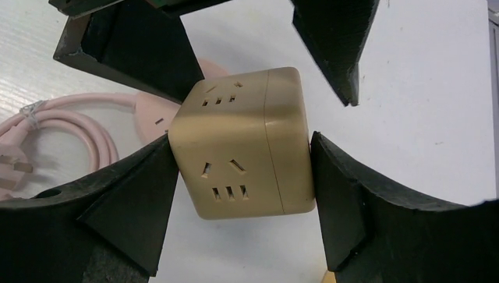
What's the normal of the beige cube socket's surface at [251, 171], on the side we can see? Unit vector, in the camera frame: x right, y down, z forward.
(-0.09, 0.56, -0.82)
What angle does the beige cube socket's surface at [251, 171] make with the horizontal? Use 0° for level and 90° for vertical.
52°
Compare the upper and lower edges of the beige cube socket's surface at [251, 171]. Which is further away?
Lower
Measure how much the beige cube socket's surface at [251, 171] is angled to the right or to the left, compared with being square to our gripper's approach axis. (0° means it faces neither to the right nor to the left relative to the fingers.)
4° left
